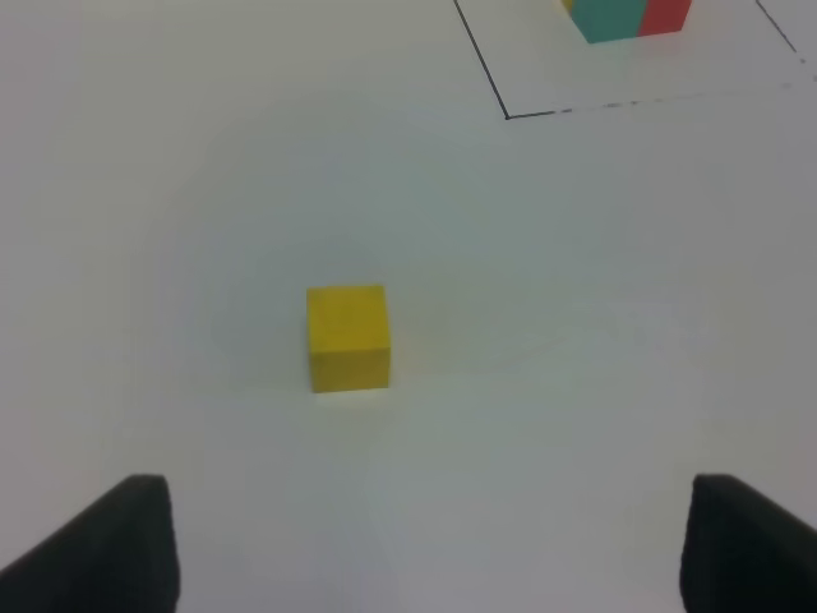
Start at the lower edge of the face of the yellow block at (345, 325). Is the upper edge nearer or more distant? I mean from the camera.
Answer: More distant.
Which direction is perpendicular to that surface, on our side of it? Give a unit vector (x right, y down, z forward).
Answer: (0.03, -0.58, -0.81)
